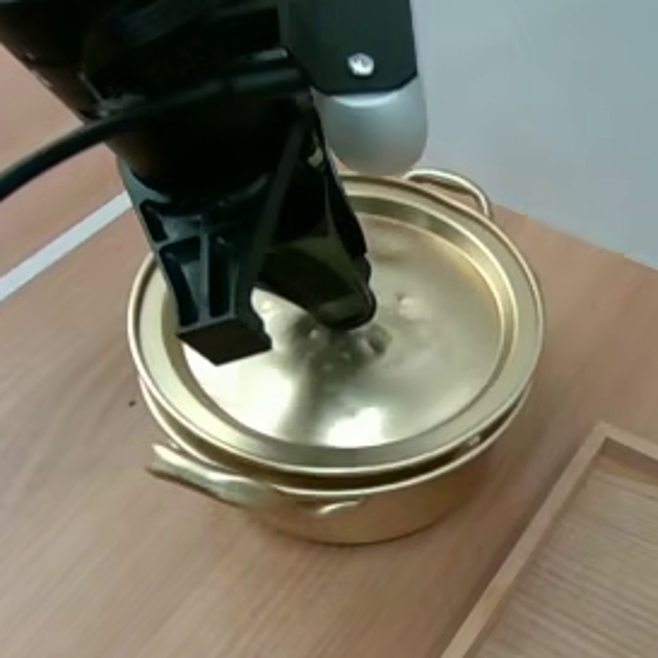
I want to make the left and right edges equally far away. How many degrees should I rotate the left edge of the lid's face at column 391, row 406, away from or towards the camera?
turn it towards the camera by 5°

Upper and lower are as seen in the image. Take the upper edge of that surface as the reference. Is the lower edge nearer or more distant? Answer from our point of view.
nearer

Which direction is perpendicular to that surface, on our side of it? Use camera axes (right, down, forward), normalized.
x=-0.11, y=-0.68, z=-0.73

